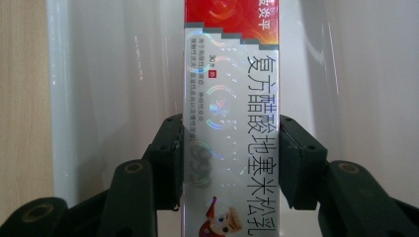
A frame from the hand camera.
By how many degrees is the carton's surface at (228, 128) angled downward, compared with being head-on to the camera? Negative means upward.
0
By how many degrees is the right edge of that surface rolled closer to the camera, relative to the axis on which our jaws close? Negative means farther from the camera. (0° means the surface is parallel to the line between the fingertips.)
2
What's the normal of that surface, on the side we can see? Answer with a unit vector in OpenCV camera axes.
x=-0.03, y=-0.05, z=-1.00
